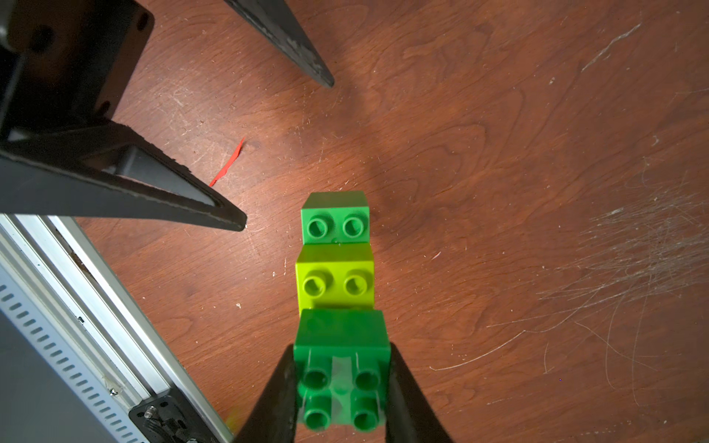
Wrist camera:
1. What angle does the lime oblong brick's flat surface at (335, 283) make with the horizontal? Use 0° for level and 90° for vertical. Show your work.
Normal (right, down, forward): x=-0.01, y=0.16, z=-0.99
Up: x=0.05, y=0.32, z=-0.95
Result: 10 degrees.
